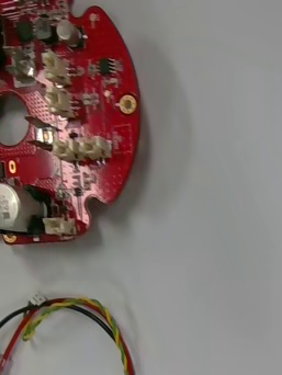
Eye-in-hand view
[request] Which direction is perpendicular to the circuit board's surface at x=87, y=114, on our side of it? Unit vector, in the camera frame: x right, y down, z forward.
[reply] (-0.43, -0.16, -0.89)
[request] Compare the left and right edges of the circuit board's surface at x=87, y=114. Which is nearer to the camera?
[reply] right
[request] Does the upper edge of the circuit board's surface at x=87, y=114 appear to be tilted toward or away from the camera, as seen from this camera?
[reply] away
